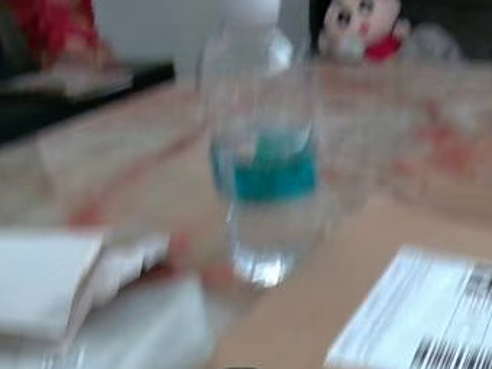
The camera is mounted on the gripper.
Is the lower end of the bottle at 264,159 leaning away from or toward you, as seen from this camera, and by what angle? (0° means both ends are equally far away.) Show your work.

Ends: lower 279,286; upper 246,13
Axis, upper to lower (right, down, forward): (0.10, 0.99, 0.11)
Result: 5° away

